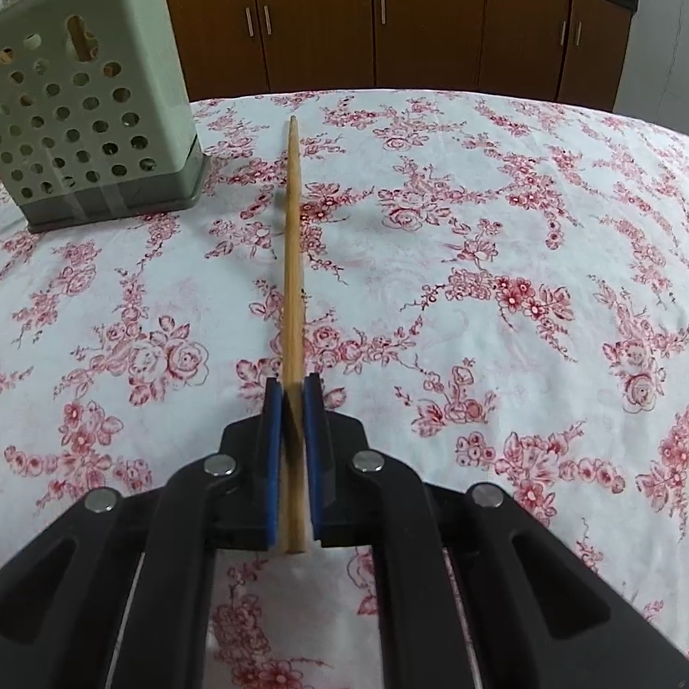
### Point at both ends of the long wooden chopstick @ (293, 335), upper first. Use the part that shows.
(293, 115) and (294, 552)

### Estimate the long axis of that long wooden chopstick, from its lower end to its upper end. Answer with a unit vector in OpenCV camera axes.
x=-0.08, y=-0.84, z=0.54

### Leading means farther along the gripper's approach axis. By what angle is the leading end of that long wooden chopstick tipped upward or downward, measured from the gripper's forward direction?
up by 35°

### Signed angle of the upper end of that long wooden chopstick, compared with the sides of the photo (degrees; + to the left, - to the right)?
0

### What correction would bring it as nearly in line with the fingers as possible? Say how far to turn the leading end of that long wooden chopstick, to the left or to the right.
0°

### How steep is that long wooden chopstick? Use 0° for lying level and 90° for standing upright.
1°

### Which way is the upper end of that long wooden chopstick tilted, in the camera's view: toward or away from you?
away

